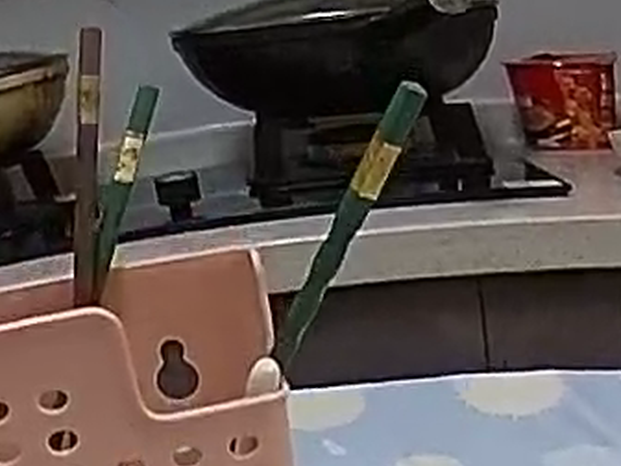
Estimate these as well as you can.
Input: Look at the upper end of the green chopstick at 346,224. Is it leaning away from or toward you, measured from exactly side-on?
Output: toward
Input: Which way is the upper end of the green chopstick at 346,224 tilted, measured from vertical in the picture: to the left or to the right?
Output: right
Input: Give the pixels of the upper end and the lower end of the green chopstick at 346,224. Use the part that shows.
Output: 416,84 and 275,367
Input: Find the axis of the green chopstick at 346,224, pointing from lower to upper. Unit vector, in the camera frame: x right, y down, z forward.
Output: [0.40, -0.84, -0.36]
